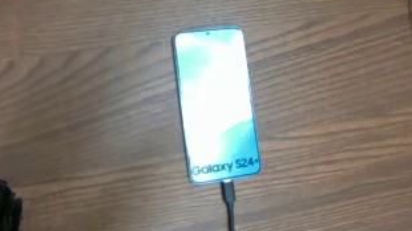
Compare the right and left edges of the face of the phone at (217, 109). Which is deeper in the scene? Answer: the right edge
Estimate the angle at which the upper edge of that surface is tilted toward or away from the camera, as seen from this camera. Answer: 2 deg away from the camera
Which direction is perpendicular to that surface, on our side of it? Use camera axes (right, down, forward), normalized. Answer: (0.15, -0.03, -0.99)
